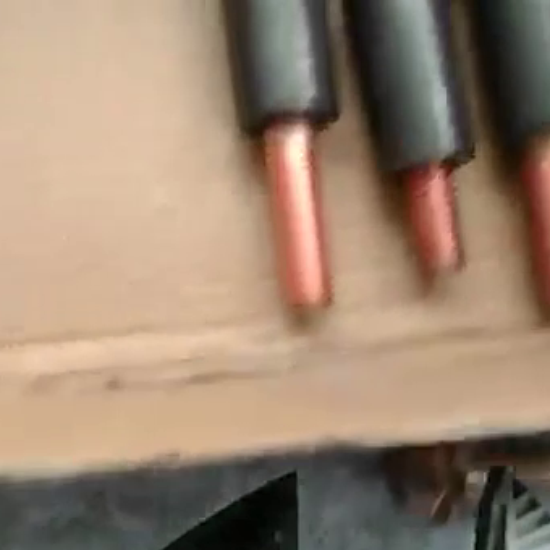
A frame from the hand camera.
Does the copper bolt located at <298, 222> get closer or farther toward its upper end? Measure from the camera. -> farther
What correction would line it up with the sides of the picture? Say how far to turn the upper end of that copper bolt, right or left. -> turn it right by 8°
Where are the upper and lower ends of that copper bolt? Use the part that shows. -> <284, 122> and <311, 315>
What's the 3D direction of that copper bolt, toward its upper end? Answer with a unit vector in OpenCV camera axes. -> x=-0.14, y=-0.99, z=0.09
